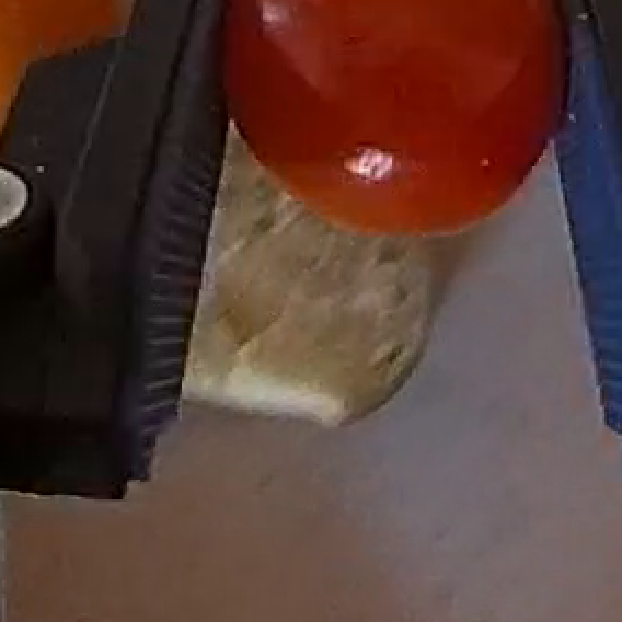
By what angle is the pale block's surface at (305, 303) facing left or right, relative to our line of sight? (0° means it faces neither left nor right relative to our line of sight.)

Right by 5 degrees.

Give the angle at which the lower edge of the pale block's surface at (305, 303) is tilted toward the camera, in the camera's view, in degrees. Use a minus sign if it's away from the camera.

2

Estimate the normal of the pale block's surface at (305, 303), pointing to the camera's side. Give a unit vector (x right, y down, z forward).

[0.10, -0.02, -0.99]

